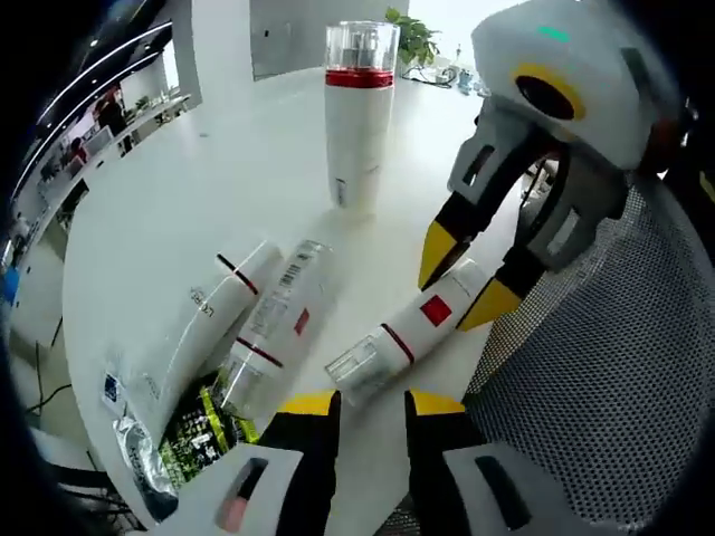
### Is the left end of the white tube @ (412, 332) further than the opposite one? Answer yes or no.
no

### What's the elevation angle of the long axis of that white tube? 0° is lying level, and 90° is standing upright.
2°

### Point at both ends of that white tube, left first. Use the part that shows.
(338, 390) and (481, 269)

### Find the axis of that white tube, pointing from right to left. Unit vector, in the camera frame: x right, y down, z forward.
[-0.79, 0.52, -0.33]

